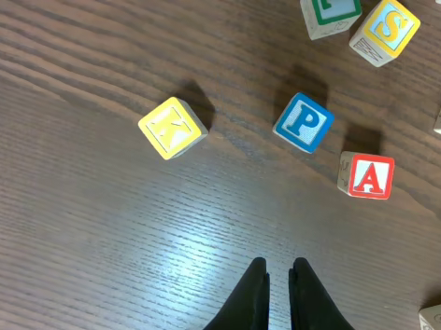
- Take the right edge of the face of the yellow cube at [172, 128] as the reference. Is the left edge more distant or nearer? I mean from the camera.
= more distant
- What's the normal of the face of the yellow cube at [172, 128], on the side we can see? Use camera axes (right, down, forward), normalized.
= x=-0.09, y=0.10, z=-0.99
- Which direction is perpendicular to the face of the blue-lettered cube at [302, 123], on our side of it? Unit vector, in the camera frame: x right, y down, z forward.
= x=-0.12, y=0.10, z=-0.99
